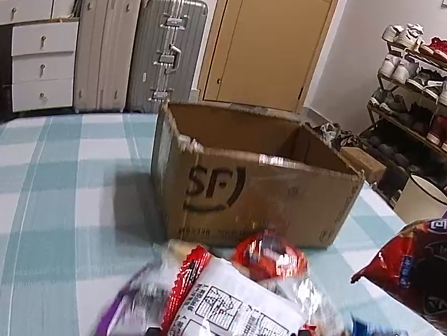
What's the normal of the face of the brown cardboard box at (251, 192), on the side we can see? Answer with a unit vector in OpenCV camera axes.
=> [0.20, 0.47, -0.86]
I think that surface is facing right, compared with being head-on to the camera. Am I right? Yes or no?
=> Yes.
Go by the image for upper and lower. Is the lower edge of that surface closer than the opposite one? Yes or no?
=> No.
